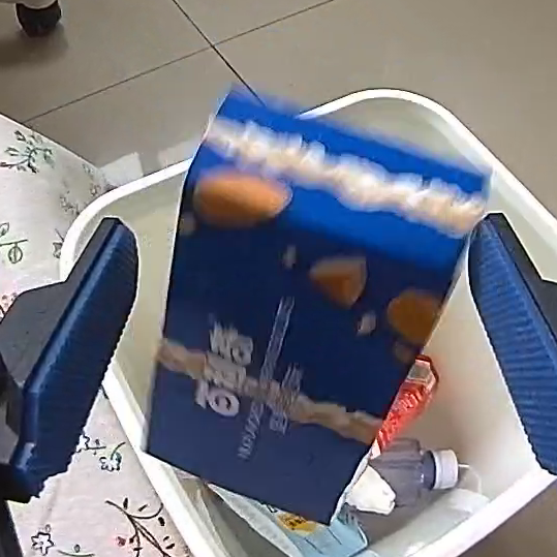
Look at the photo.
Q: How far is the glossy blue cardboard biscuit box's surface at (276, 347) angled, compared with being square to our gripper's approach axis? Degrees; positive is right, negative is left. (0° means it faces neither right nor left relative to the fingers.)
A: -13
